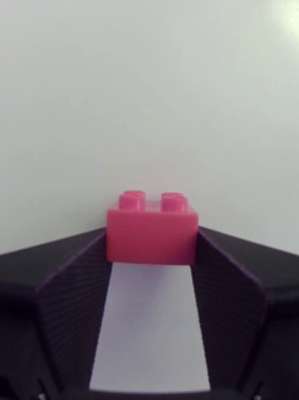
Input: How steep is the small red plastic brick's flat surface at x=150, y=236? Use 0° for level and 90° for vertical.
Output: 2°
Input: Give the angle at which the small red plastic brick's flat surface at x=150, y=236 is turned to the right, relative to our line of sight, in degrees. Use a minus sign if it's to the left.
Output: -3
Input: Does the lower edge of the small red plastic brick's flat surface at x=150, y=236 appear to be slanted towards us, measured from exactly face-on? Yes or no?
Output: no
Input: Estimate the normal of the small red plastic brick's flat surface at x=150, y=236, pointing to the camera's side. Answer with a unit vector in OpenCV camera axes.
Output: x=-0.05, y=0.14, z=-0.99
